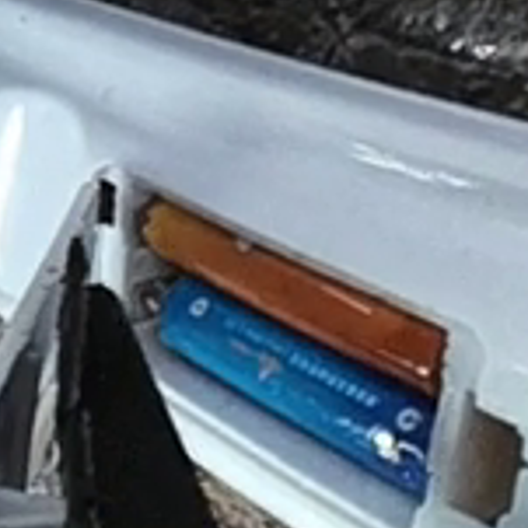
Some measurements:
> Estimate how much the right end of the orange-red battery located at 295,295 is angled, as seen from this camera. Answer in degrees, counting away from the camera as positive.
-41
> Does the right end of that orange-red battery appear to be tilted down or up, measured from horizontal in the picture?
Down
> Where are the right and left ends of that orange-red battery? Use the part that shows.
450,367 and 142,218
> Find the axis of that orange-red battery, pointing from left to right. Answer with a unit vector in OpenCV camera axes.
x=0.67, y=0.34, z=-0.67
